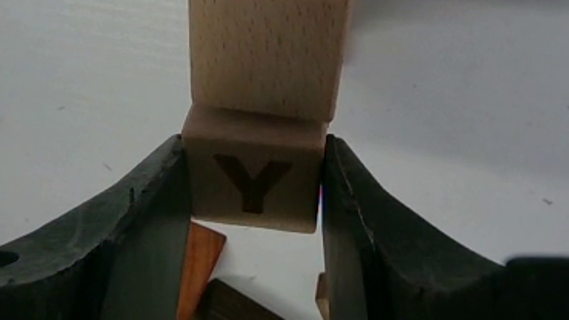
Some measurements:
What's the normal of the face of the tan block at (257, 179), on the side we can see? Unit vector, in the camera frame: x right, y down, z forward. x=-0.10, y=0.67, z=-0.74
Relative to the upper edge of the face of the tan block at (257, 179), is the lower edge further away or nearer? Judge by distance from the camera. further away
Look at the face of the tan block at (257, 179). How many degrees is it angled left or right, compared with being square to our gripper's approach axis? 6 degrees left
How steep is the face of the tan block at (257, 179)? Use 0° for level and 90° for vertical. 3 degrees
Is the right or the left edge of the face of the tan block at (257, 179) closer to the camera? the right edge
